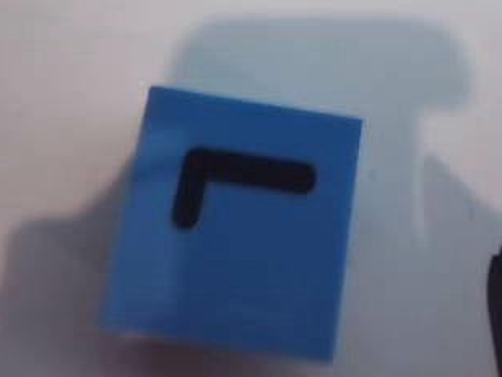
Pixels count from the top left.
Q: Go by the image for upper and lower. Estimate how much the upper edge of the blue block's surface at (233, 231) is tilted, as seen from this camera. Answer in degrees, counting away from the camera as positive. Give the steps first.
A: Normal (right, down, forward): x=-0.03, y=-0.01, z=-1.00
Result: -3
